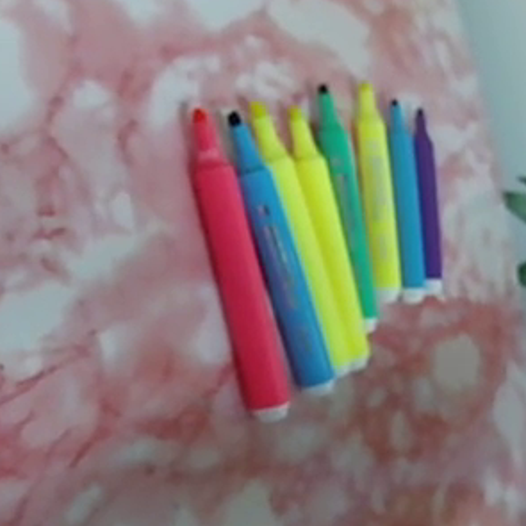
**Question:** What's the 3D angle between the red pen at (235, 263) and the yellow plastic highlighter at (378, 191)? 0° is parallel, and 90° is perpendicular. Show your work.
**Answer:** Ends: upper (195, 109); lower (272, 420)
Axis, lower to upper (right, down, forward): [-0.23, -0.97, -0.09]
Other ends: upper (363, 84); lower (389, 300)
Other axis, lower to upper: [-0.07, -0.97, 0.22]
Result: 20°

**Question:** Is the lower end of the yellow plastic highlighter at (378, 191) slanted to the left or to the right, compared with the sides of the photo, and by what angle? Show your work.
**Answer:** Ends: lower (389, 300); upper (363, 84)
Result: right by 7°

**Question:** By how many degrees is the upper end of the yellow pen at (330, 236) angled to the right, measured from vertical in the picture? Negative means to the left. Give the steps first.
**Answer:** Ends: upper (293, 107); lower (363, 367)
Result: -15

